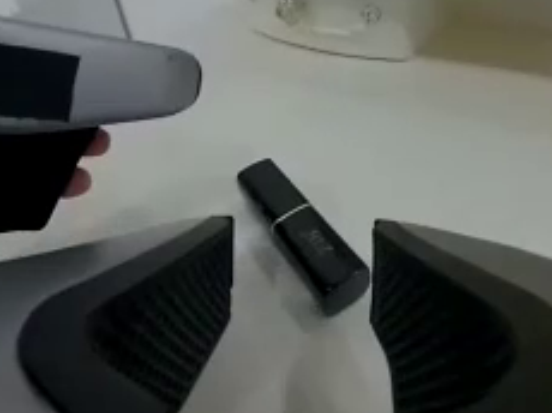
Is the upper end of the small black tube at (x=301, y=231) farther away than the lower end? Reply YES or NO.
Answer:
YES
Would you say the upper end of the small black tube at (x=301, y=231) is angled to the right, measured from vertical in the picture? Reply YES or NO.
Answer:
NO
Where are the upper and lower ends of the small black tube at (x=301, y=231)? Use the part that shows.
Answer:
(x=252, y=164) and (x=356, y=299)
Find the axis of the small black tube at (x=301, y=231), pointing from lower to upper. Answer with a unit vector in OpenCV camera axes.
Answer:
[-0.47, -0.65, 0.60]
